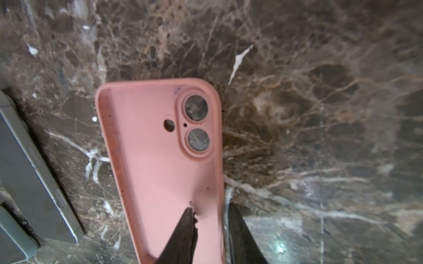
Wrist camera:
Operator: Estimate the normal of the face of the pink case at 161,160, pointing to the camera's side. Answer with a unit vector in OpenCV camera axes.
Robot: [-0.23, 0.32, -0.92]
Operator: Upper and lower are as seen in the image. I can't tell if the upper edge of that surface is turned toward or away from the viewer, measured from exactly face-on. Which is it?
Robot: Toward
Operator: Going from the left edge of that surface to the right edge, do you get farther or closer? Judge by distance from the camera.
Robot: Closer
